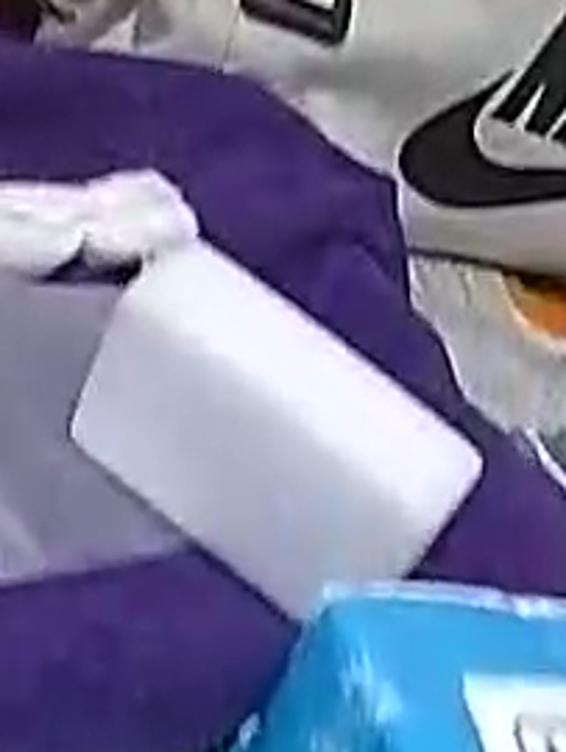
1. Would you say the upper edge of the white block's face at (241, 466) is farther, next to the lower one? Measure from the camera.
Nope.
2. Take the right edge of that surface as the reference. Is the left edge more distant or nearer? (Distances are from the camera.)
More distant.
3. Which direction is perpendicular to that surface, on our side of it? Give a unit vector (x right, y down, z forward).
(-0.49, 0.40, -0.77)
